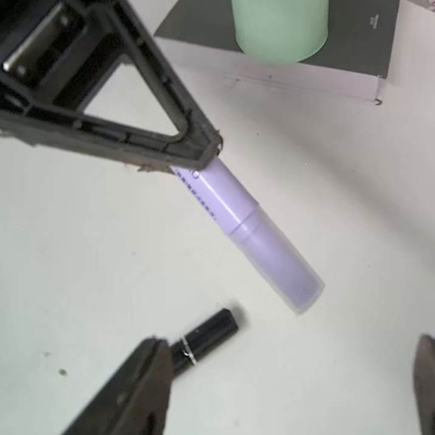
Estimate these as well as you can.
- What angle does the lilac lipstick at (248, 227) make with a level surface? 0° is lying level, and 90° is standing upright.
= 28 degrees
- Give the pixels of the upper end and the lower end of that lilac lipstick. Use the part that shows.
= (187, 155) and (313, 304)
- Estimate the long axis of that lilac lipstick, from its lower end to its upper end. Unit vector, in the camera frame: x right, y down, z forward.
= x=-0.67, y=-0.74, z=-0.02
